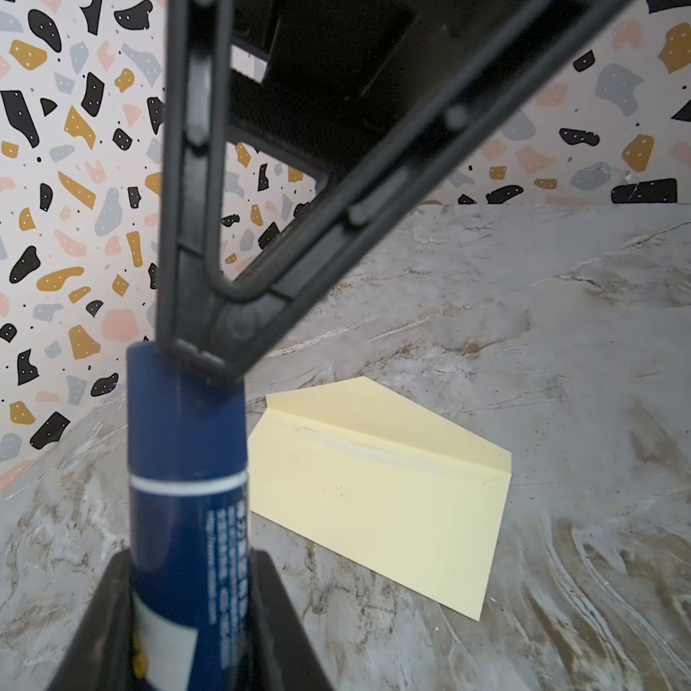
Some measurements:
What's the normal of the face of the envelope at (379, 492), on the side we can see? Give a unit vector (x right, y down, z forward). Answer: [-0.16, -0.75, -0.64]
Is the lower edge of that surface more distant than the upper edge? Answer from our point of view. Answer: No.
